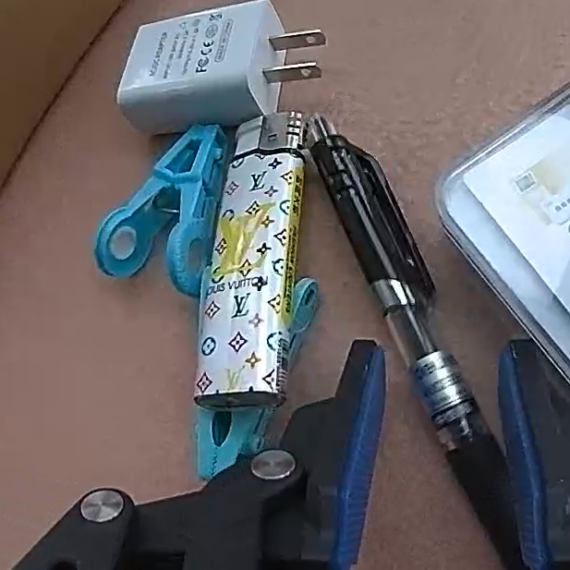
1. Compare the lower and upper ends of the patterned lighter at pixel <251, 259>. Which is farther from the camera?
The upper end.
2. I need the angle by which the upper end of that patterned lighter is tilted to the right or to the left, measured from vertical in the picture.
To the right by 7 deg.
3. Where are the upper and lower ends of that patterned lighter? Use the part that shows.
<276, 108> and <236, 411>
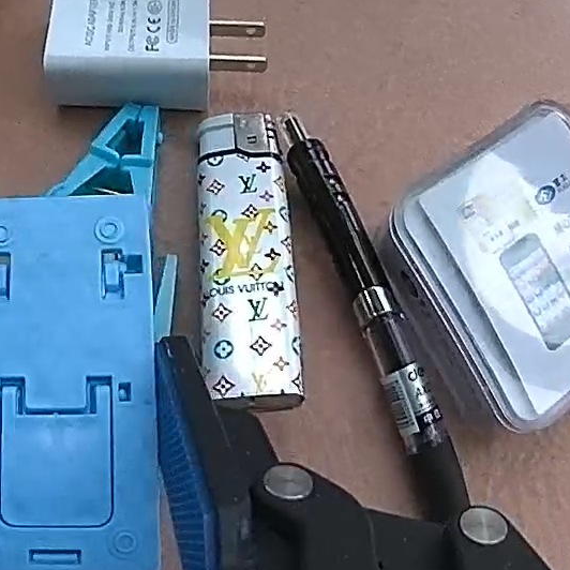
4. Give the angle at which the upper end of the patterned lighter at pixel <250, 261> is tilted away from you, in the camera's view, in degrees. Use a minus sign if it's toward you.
31
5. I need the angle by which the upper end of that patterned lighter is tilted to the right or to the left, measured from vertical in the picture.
To the left by 4 deg.
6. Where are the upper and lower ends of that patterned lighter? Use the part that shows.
<238, 113> and <256, 410>
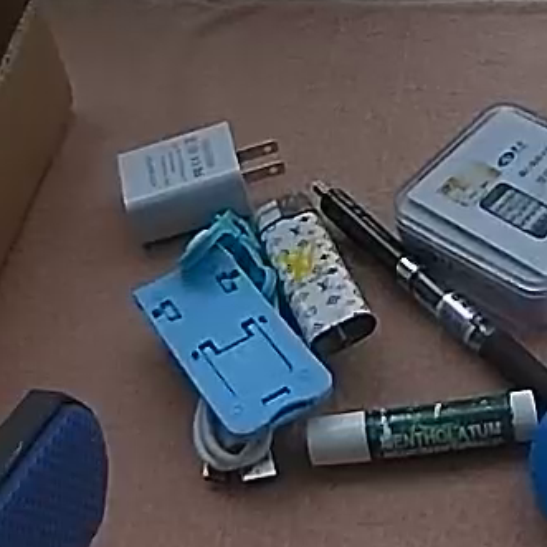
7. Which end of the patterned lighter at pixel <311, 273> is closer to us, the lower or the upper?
The lower end.
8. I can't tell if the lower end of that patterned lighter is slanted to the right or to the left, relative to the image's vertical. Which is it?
To the right.
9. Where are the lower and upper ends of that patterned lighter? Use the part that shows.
<347, 349> and <275, 197>
